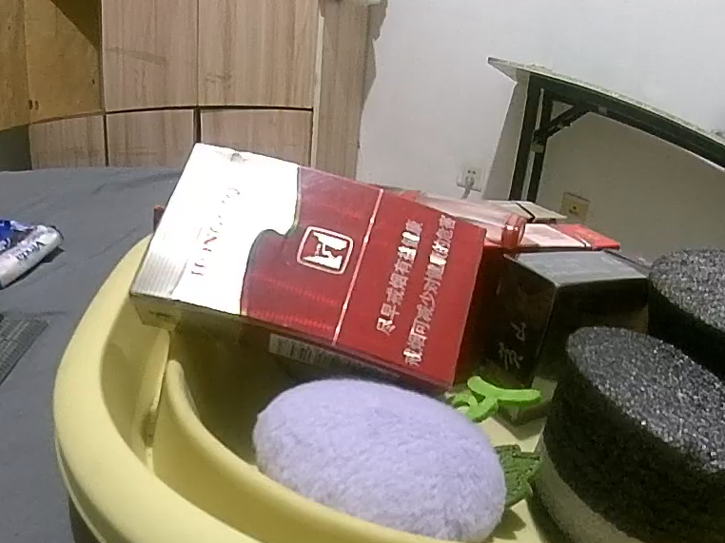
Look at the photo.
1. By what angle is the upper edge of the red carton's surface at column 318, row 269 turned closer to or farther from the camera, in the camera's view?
28 degrees farther from the camera
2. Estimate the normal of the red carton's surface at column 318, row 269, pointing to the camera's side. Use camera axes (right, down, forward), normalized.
x=0.19, y=-0.47, z=-0.86
